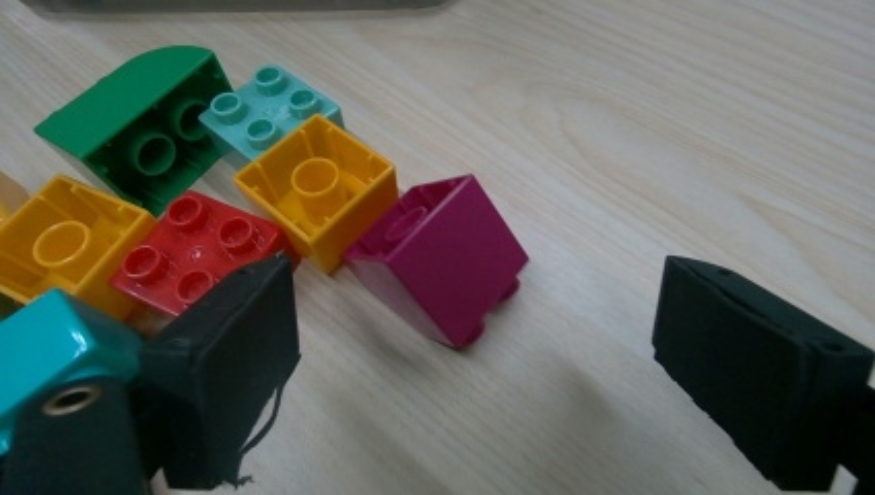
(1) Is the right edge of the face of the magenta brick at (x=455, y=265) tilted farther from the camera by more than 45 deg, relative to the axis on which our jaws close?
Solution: no
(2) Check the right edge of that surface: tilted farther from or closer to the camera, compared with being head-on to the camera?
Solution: farther
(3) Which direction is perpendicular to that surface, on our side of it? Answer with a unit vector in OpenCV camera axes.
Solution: (0.51, 0.06, -0.86)
